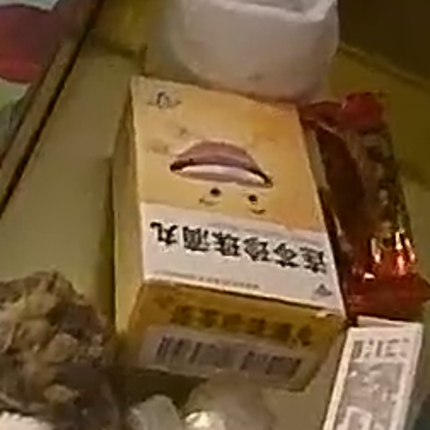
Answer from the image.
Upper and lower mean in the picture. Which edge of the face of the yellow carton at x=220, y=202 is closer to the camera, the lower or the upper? the lower edge
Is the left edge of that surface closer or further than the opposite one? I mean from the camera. closer
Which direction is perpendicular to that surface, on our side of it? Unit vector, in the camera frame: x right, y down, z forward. (0.28, -0.74, -0.61)
